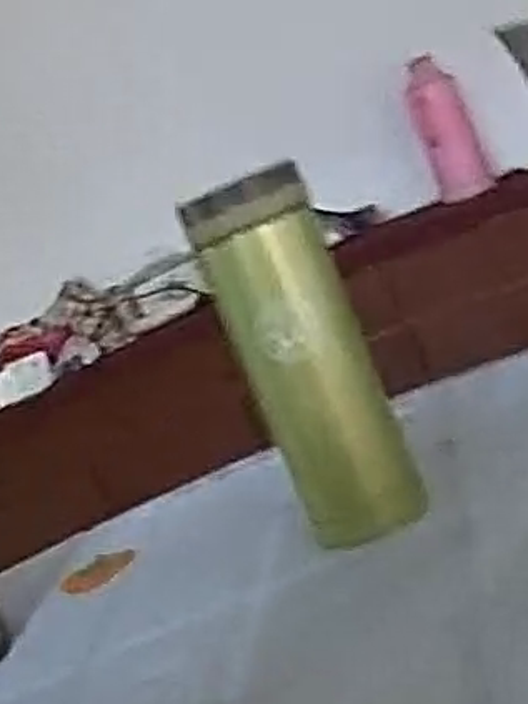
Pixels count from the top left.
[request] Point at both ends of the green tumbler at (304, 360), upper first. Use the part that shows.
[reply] (231, 184) and (379, 536)
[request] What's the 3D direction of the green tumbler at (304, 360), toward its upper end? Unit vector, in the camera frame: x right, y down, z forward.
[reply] (-0.40, -0.91, -0.12)
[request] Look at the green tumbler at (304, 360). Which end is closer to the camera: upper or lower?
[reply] Upper.
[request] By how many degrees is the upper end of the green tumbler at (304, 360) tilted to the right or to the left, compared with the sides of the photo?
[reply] Left by 23°.
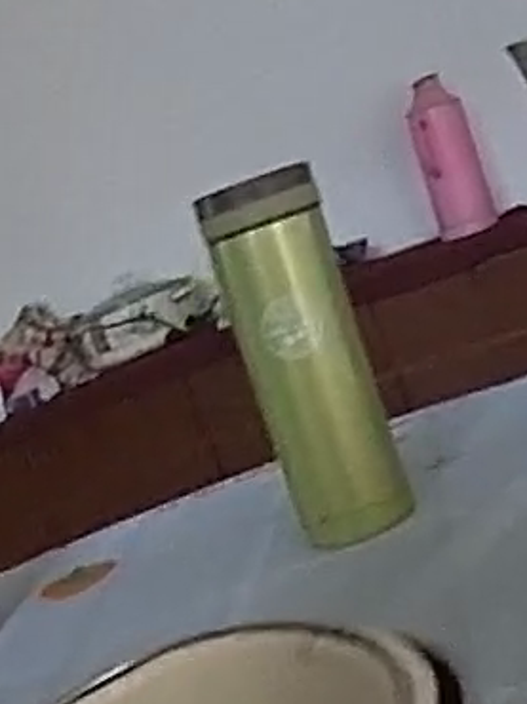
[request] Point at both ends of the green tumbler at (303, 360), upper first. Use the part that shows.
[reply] (243, 181) and (369, 537)
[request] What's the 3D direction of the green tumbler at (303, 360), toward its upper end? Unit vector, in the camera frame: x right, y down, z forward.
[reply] (-0.35, -0.93, -0.08)
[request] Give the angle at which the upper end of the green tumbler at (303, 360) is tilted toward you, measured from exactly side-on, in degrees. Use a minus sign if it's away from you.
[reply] 6
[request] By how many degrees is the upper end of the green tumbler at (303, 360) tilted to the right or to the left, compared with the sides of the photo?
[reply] Left by 19°.
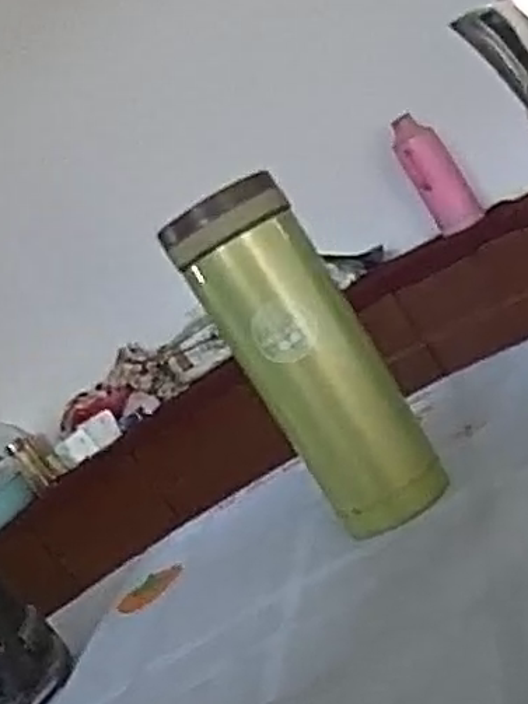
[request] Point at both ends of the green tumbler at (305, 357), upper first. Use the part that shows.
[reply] (207, 197) and (403, 522)
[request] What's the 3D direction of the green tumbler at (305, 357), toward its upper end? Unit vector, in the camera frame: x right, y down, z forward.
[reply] (-0.52, -0.85, -0.06)
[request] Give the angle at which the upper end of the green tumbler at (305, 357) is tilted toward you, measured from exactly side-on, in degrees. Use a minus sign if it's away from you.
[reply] 6
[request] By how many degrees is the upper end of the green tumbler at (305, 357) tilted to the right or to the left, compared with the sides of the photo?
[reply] Left by 31°.
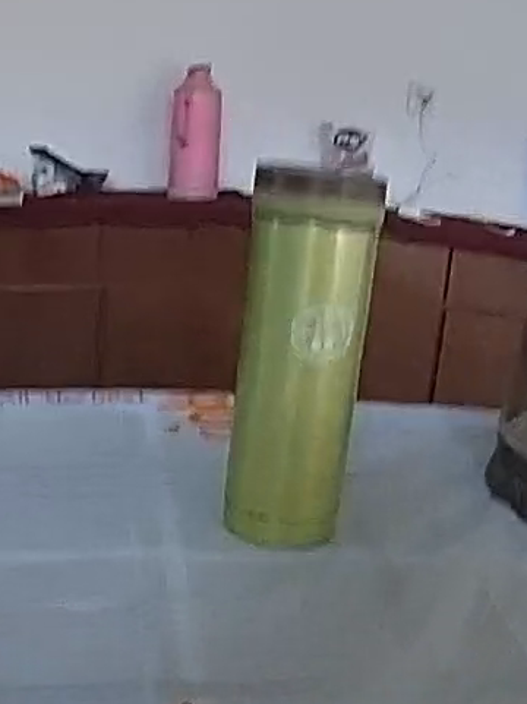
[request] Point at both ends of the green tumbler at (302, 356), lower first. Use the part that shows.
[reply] (276, 547) and (326, 167)
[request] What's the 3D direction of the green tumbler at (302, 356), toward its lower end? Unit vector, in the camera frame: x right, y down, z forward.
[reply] (-0.11, 0.97, 0.23)
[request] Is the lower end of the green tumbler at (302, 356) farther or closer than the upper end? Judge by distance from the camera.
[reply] Farther.
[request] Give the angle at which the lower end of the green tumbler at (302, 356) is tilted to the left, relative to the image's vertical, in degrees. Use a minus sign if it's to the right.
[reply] 8
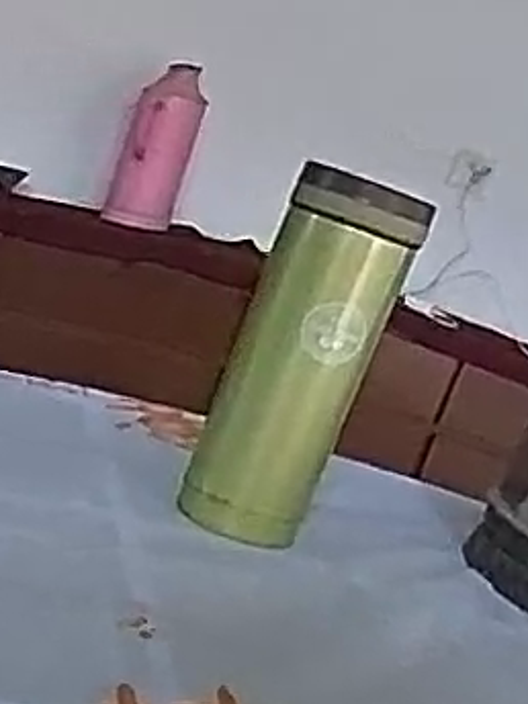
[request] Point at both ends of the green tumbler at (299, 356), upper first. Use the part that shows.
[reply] (370, 180) and (229, 536)
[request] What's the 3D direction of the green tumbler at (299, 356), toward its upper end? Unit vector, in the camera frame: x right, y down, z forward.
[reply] (0.34, -0.94, -0.10)
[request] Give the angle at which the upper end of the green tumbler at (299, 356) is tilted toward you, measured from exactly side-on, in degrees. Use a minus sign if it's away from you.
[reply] 6
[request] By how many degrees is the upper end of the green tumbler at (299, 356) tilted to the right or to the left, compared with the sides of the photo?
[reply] Right by 22°.
